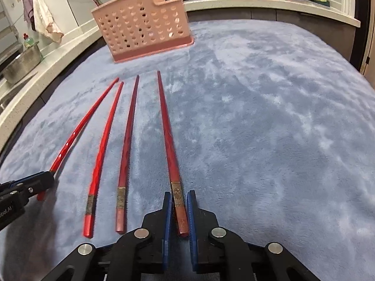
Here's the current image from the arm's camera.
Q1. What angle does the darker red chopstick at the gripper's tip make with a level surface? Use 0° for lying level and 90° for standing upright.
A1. 2 degrees

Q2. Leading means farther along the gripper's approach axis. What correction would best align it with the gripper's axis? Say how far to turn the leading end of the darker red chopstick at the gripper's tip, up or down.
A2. turn it 34 degrees down

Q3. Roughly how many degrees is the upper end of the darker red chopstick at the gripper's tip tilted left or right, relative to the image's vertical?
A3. 9 degrees left

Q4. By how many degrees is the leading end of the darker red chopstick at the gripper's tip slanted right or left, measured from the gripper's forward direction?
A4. 11 degrees left

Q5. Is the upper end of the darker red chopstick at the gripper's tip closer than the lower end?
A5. no

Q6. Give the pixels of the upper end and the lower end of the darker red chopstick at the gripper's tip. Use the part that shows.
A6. (x=158, y=70) and (x=184, y=236)

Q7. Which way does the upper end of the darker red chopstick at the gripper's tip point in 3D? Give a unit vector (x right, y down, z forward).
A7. x=-0.18, y=-0.70, z=0.69

